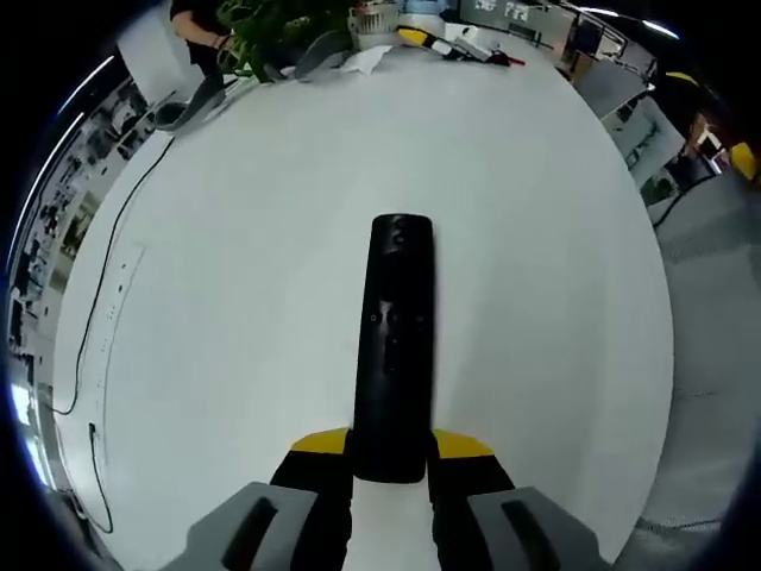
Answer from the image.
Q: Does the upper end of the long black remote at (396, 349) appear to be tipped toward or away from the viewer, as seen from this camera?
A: away
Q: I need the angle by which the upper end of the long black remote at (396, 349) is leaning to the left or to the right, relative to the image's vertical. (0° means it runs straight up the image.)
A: right by 4 degrees
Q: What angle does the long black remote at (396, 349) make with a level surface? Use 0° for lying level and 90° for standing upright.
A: 1 degree
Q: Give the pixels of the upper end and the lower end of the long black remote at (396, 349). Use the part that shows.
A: (405, 214) and (387, 482)
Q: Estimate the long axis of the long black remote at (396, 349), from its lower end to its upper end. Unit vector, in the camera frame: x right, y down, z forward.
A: [0.08, -0.93, 0.36]
